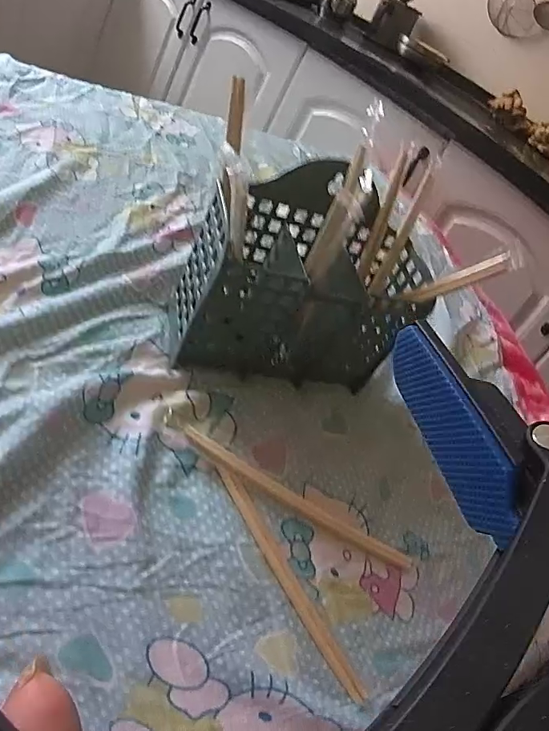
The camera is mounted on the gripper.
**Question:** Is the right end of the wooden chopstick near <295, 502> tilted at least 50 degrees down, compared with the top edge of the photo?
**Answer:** No

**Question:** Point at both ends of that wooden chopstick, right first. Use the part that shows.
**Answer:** <412, 567> and <181, 427>

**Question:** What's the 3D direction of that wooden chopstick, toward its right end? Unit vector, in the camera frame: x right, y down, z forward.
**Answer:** x=0.82, y=0.57, z=0.07

